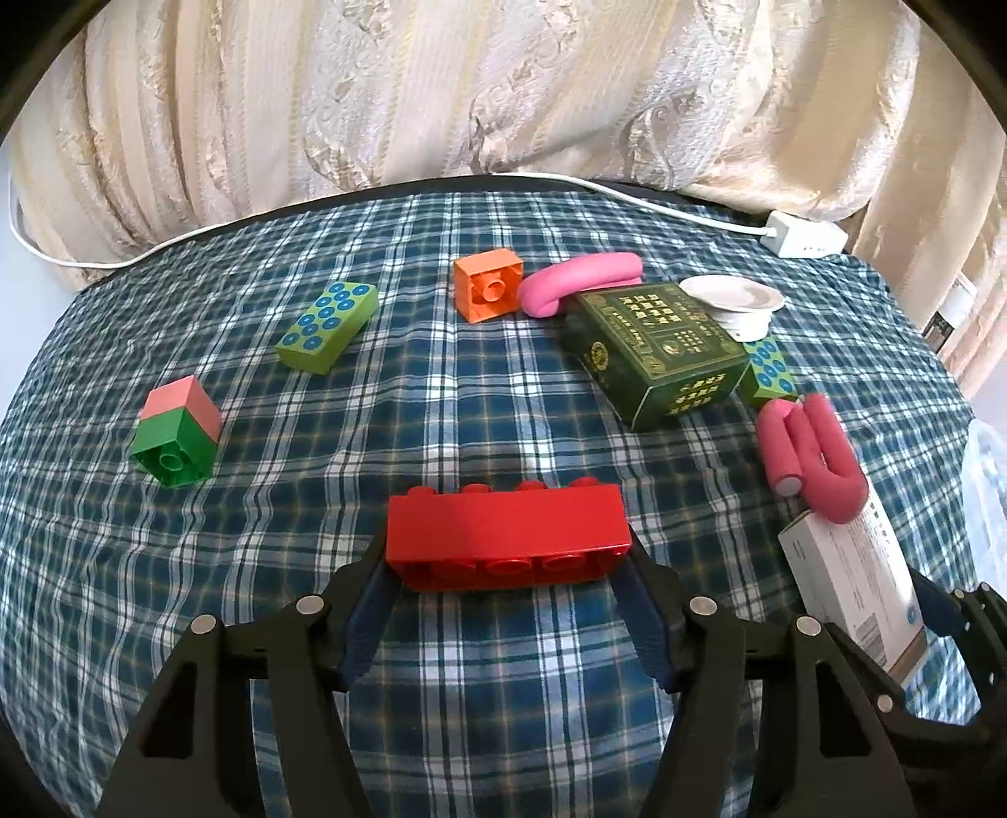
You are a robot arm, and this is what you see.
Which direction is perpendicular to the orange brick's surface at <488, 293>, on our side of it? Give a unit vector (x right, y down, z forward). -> x=0.40, y=0.64, z=-0.66
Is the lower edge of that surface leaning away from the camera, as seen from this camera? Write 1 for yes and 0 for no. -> 1
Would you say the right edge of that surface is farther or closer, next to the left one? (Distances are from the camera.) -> Farther
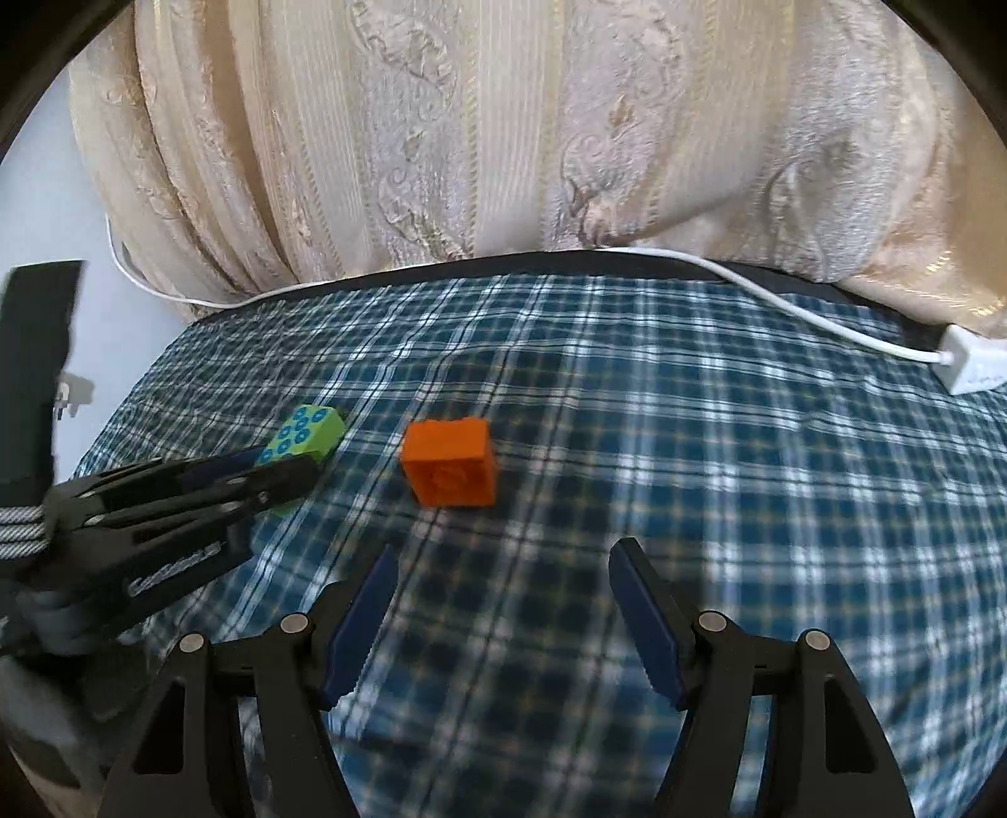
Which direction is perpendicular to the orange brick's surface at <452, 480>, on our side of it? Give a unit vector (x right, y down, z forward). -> x=-0.06, y=0.65, z=-0.76
